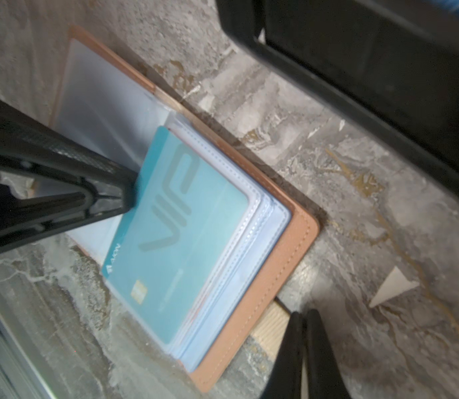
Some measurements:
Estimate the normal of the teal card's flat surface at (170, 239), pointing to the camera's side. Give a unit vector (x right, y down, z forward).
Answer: x=-0.57, y=0.09, z=-0.81
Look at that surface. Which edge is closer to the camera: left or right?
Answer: right
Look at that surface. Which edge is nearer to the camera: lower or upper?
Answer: upper
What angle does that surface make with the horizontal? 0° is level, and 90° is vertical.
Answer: 1°
